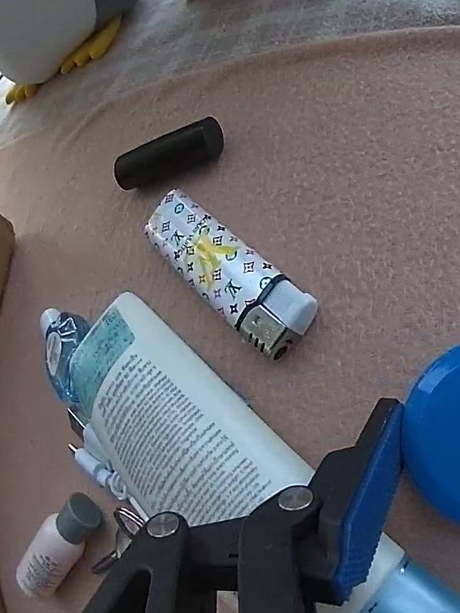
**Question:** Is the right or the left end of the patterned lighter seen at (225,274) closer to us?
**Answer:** The right end

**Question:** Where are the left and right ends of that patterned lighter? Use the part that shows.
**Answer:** (156,205) and (298,339)

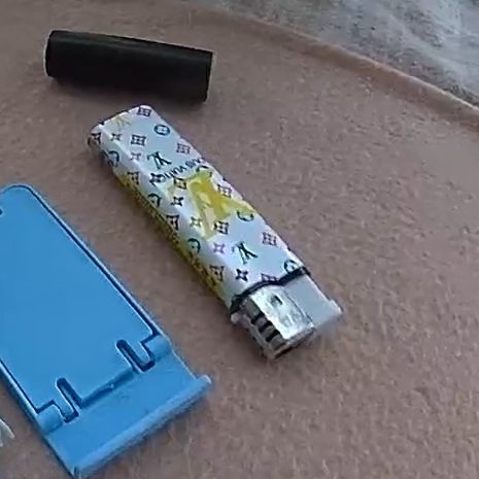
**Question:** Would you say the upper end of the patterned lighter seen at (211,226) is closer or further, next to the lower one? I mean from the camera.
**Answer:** Further

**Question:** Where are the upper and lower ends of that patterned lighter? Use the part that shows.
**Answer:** (108,112) and (305,346)

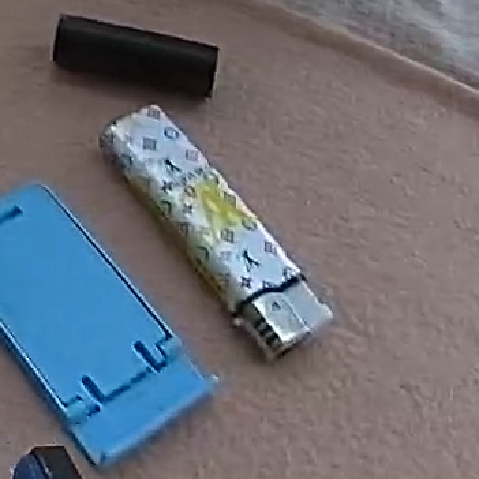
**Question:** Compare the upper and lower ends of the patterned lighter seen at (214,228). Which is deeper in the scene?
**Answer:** The upper end

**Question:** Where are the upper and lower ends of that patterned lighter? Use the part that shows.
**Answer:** (118,116) and (304,344)

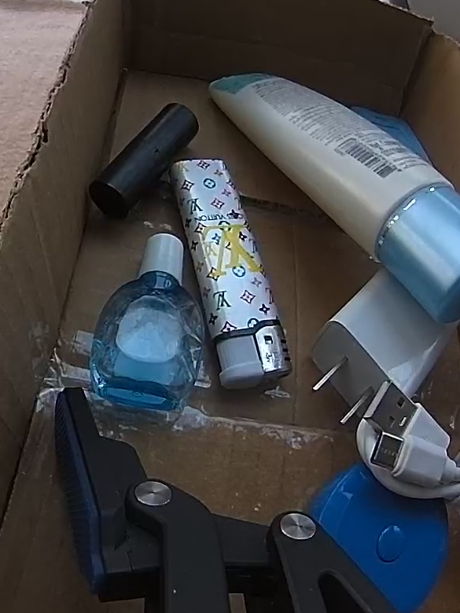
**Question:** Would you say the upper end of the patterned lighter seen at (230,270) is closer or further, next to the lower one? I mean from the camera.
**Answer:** Further

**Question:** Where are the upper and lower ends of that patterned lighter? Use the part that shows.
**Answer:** (193,156) and (257,387)

